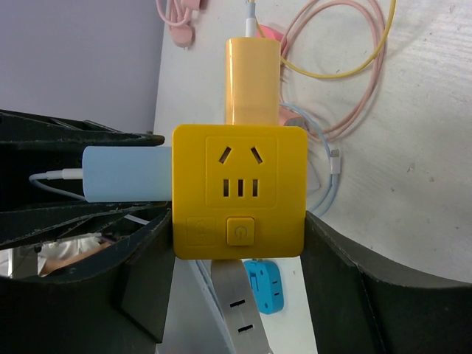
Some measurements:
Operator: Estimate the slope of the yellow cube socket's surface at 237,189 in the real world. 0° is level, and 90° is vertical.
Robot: 64 degrees
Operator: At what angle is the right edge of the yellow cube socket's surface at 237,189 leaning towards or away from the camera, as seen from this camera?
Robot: 4 degrees away
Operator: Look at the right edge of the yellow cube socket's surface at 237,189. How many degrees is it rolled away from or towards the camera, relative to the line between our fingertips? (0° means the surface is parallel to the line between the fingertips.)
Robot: 5 degrees away
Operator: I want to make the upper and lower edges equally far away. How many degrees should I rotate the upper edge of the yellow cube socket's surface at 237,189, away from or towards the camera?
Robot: turn it 4 degrees away from the camera
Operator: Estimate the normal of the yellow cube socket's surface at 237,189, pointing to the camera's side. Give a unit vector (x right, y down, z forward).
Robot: (0.06, 0.03, -1.00)
